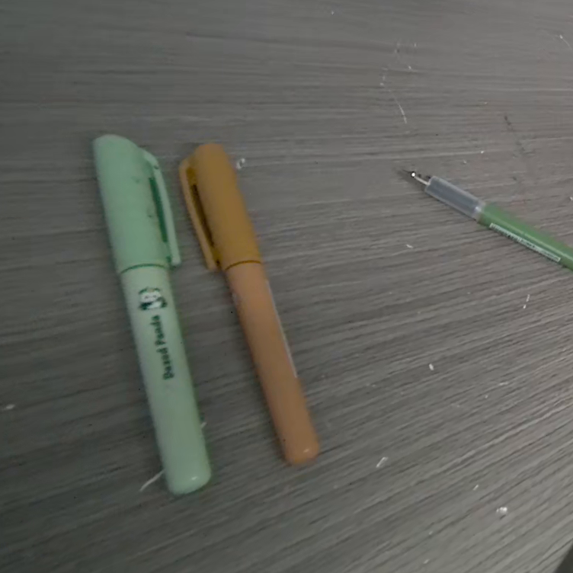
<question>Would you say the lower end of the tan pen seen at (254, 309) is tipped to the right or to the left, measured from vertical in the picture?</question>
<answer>Right</answer>
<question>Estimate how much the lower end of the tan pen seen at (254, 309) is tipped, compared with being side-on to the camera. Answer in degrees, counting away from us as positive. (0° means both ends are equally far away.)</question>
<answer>-28</answer>
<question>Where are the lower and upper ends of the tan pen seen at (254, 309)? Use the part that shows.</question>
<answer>(310, 461) and (194, 145)</answer>
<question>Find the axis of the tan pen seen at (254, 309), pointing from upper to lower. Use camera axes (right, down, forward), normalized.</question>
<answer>(0.28, 0.84, -0.47)</answer>
